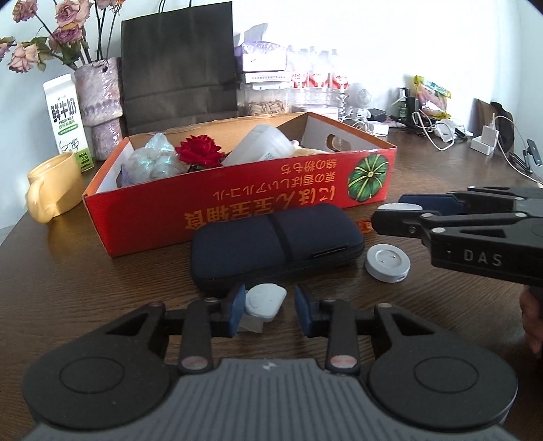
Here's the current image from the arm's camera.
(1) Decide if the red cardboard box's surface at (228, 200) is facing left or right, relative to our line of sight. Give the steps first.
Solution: Normal (right, down, forward): x=0.33, y=0.57, z=-0.75
Result: Right.
